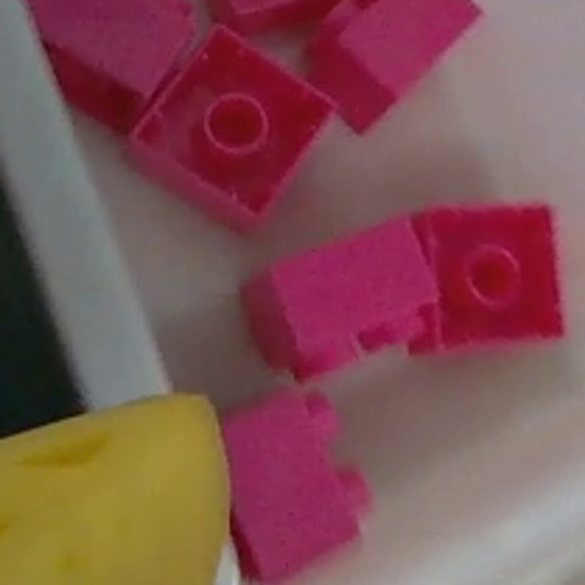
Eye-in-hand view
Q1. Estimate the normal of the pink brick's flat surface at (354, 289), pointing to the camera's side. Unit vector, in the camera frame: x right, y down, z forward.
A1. (0.23, -0.18, -0.96)

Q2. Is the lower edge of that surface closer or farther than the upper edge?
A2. Closer

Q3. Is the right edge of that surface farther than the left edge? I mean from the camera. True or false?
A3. True

